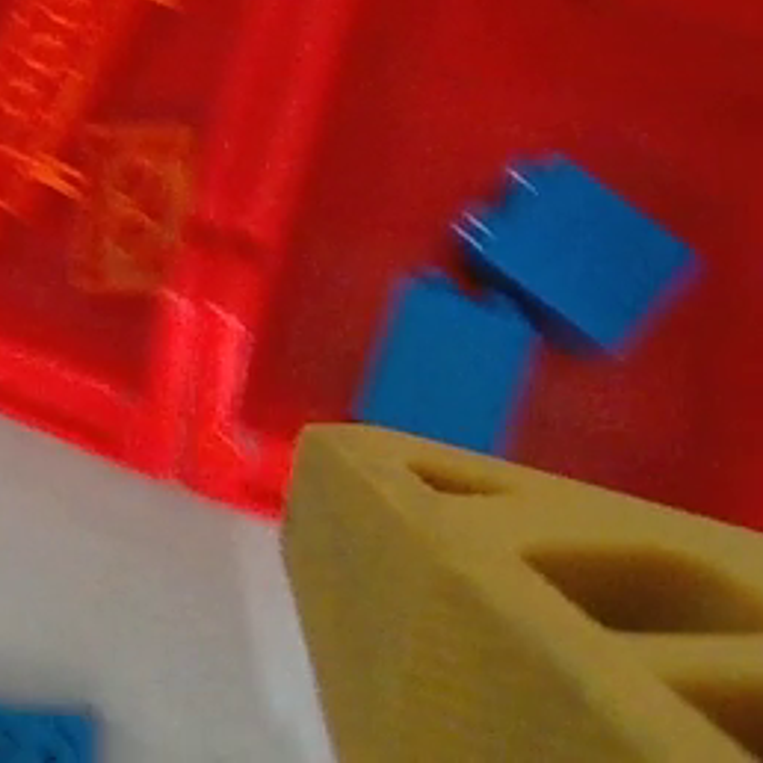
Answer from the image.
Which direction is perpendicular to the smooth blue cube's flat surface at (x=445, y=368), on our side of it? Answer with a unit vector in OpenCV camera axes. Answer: (0.04, -0.12, -0.99)
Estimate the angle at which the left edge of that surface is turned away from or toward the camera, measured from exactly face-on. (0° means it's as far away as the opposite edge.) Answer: Toward by 5 deg
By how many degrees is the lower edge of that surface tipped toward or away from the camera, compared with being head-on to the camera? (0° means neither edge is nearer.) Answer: Toward by 8 deg
